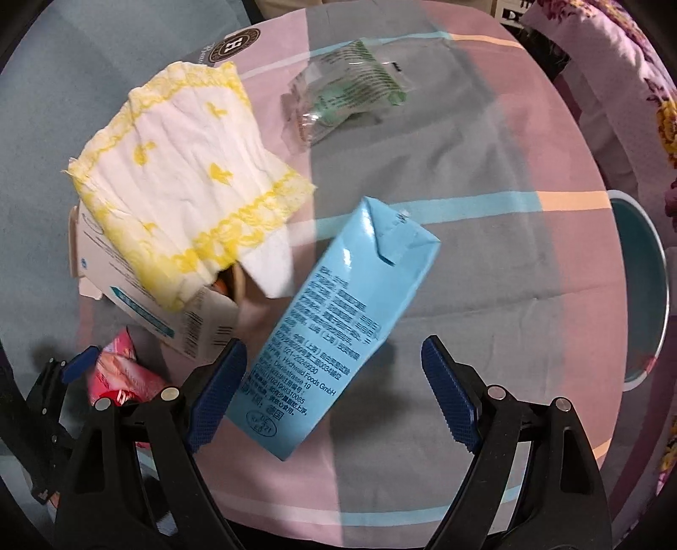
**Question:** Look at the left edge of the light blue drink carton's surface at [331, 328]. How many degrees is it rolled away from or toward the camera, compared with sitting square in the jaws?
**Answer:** away from the camera by 6 deg

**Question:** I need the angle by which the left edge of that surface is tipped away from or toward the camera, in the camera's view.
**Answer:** away from the camera by 6 deg

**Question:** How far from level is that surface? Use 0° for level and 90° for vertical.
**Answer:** 7 deg

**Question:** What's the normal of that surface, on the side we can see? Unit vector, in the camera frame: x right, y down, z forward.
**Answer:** (-0.08, -0.17, -0.98)

